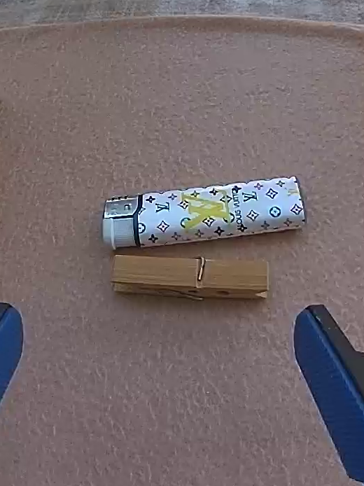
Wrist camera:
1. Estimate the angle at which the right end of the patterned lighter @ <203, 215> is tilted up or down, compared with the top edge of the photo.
9° up.
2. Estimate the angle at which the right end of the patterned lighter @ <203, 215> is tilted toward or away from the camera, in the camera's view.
1° toward the camera.
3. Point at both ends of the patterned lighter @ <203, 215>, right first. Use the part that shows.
<304, 200> and <102, 230>
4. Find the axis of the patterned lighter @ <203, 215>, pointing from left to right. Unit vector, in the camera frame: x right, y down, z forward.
(0.99, -0.14, -0.07)
